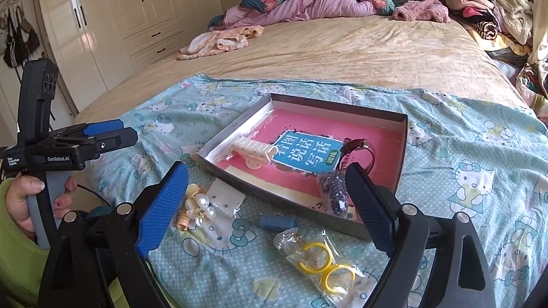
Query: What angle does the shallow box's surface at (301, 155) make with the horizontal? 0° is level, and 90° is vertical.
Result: 0 degrees.
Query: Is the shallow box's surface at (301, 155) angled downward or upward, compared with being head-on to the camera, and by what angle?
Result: Upward by 45 degrees.
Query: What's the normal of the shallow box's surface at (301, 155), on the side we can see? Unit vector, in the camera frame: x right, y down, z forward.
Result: [-0.17, -0.72, -0.68]
